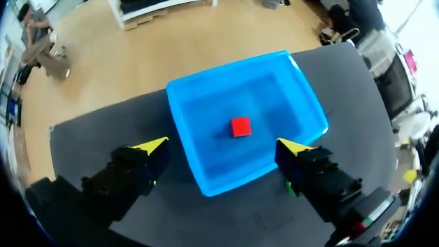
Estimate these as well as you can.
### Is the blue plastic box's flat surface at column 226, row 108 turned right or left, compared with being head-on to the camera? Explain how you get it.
Normal (right, down, forward): [0.10, -0.19, -0.98]
Result: right

